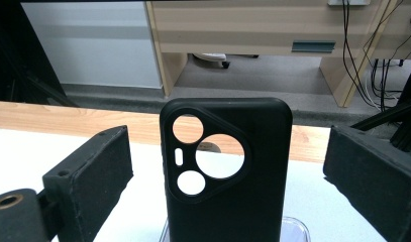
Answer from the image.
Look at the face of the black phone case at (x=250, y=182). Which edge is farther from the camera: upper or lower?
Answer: Lower.
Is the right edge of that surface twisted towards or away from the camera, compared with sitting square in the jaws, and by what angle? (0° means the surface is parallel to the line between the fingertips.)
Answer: 1° away.
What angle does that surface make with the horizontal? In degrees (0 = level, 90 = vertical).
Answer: 70°.
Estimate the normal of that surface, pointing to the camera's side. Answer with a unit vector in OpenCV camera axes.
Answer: [0.01, 0.29, -0.96]
